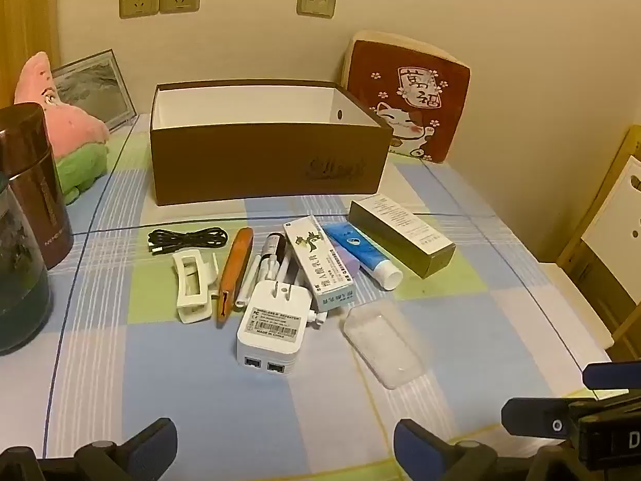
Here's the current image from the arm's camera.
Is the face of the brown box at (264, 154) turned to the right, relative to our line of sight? Yes
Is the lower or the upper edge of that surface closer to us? The upper edge
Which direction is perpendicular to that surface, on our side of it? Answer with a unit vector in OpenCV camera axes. x=0.30, y=0.64, z=-0.71
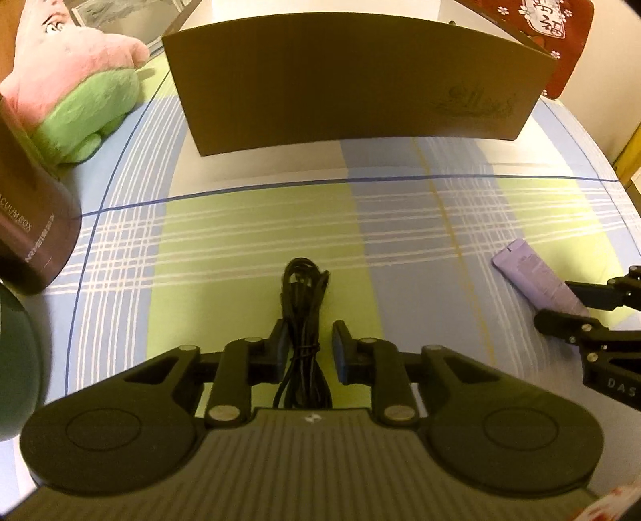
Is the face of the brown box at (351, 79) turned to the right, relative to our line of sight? Yes
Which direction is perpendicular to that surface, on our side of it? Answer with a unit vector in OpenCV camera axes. x=0.17, y=0.89, z=-0.42
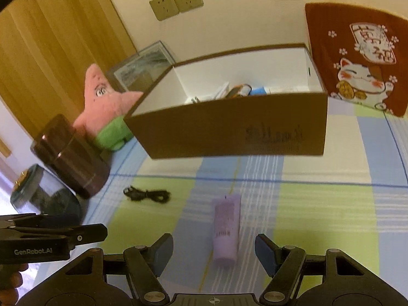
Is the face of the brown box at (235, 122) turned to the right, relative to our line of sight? No
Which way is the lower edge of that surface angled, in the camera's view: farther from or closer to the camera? Farther from the camera
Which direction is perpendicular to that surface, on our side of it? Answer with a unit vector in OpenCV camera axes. x=-0.25, y=0.74, z=-0.62
